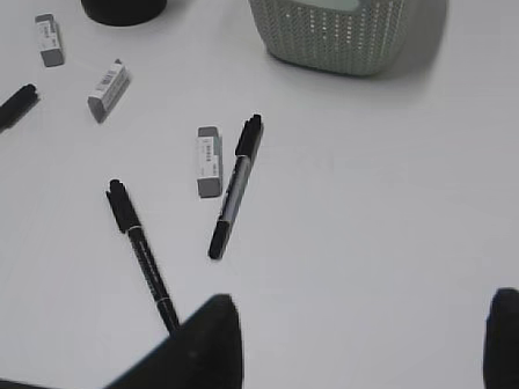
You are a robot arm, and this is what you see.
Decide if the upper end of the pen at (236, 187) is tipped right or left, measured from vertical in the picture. Right.
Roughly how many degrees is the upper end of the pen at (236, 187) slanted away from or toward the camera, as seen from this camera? 38 degrees away.
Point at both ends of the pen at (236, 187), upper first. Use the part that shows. (256, 114) and (215, 260)
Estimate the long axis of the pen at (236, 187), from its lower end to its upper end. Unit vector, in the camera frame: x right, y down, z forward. x=0.19, y=-0.78, z=0.60
